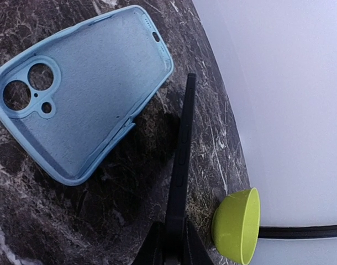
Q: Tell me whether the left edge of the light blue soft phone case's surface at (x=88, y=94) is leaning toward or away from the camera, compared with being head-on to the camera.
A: toward
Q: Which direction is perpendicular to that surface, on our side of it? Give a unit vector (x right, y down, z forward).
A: [0.79, -0.11, -0.61]
